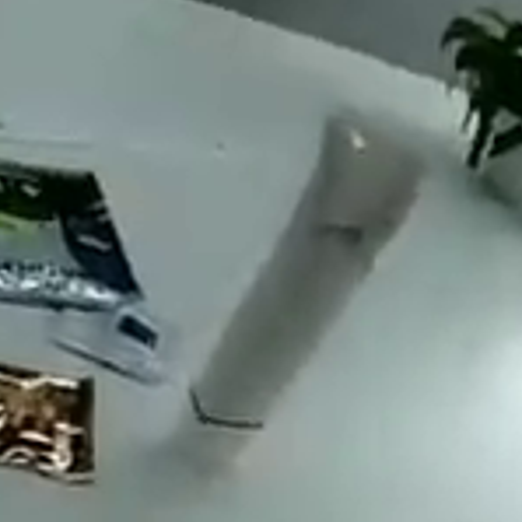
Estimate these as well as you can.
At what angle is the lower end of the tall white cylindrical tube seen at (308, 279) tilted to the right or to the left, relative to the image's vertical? 32° left
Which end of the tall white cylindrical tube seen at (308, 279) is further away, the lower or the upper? lower
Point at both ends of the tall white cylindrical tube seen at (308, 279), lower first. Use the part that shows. (211, 427) and (398, 128)
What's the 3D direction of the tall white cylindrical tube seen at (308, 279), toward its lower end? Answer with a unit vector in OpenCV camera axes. x=-0.47, y=0.79, z=0.41
